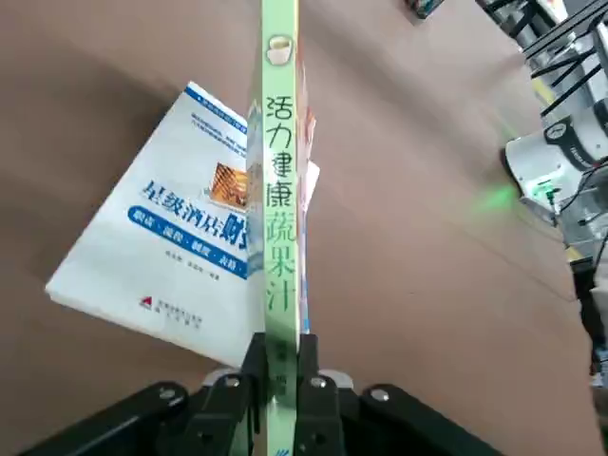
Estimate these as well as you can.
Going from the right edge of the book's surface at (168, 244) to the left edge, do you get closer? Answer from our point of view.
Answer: Yes
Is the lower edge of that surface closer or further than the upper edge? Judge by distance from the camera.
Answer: Closer
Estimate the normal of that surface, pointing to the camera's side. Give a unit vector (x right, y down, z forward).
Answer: [0.53, -0.37, -0.76]
